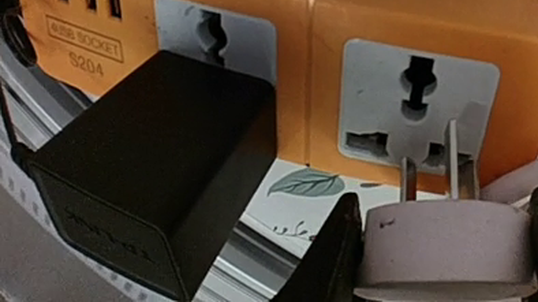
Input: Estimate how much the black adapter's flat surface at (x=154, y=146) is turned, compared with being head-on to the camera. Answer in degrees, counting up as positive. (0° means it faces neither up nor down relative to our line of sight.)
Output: 49
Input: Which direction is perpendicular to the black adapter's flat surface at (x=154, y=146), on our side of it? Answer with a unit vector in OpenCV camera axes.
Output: [0.00, -0.74, -0.67]
